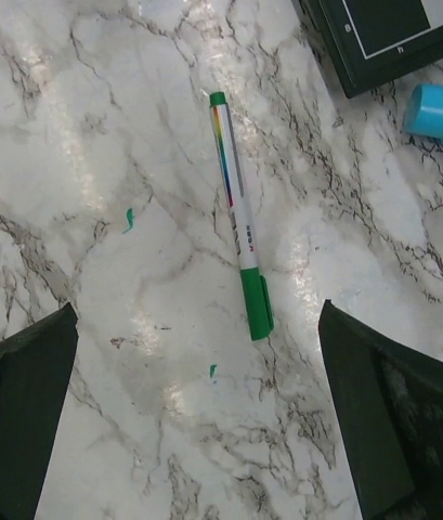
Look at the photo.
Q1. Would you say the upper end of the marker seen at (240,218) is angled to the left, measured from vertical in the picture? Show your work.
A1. Ends: upper (214,92); lower (264,338)
Result: Yep

